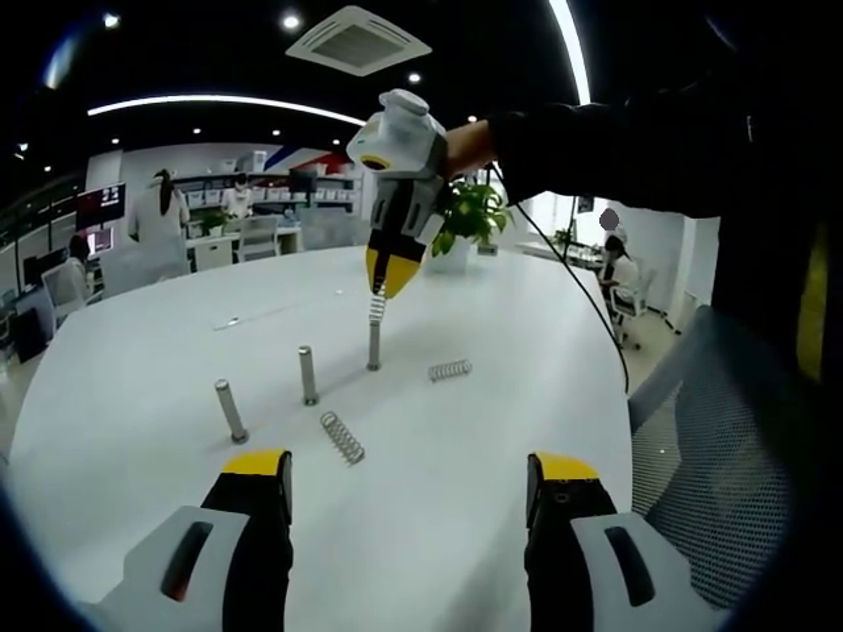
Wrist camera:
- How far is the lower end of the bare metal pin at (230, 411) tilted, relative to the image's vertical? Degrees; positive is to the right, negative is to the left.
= 20
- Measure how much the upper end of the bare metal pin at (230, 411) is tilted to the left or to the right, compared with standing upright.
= 0 degrees.
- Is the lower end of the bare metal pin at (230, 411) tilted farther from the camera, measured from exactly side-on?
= Yes.
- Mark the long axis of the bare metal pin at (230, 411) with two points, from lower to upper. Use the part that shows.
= (242, 443) and (220, 380)
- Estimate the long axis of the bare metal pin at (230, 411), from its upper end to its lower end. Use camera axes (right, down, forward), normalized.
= x=-0.09, y=0.93, z=0.36
